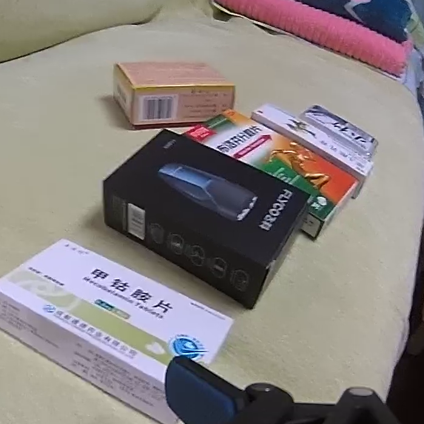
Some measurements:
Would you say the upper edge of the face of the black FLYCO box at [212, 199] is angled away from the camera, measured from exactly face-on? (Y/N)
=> Y
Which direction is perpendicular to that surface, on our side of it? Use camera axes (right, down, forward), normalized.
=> [0.10, -0.69, -0.72]
